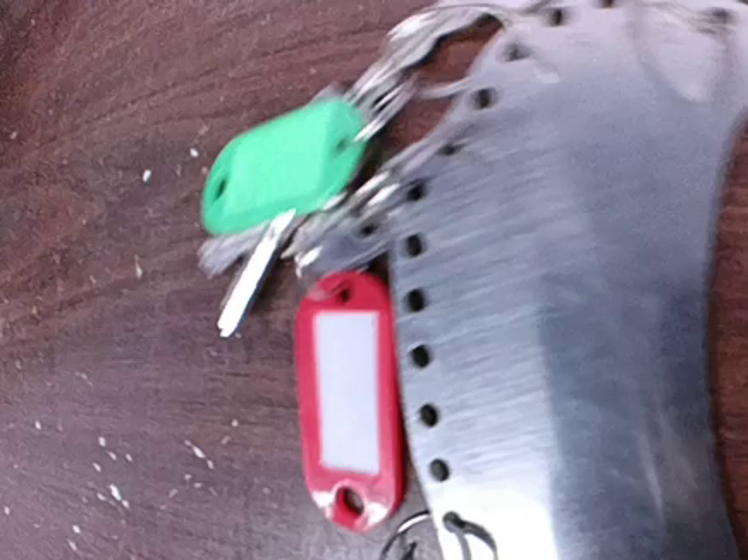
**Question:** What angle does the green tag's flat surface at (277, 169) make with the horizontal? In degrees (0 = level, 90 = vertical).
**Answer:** 4°.

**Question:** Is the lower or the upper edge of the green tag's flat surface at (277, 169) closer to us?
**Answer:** Lower.

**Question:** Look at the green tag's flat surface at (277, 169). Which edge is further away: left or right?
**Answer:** Left.

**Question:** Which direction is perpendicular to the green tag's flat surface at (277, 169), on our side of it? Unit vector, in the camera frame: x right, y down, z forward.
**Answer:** [-0.62, -0.10, -0.77]

